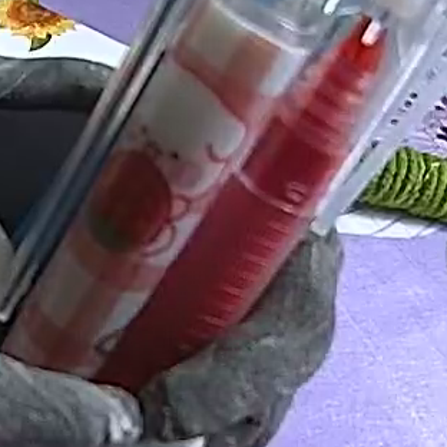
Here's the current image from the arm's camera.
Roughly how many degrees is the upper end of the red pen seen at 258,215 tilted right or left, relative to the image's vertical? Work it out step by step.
Ends: upper 386,26; lower 123,399
Result: 35° right

